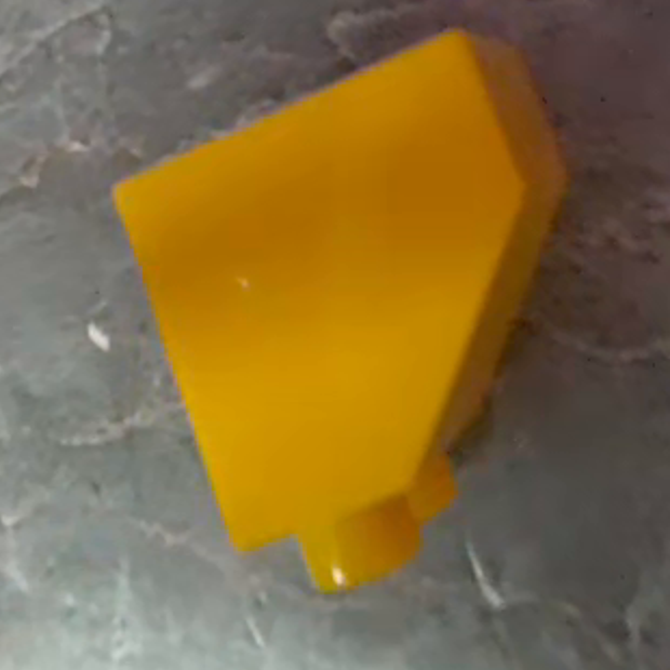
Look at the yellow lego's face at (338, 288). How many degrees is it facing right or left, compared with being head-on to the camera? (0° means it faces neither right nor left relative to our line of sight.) 16 degrees left
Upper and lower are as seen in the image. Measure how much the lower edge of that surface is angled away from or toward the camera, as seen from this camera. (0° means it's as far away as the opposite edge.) 6 degrees away
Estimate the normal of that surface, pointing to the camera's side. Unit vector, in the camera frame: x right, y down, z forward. x=-0.27, y=0.13, z=-0.95
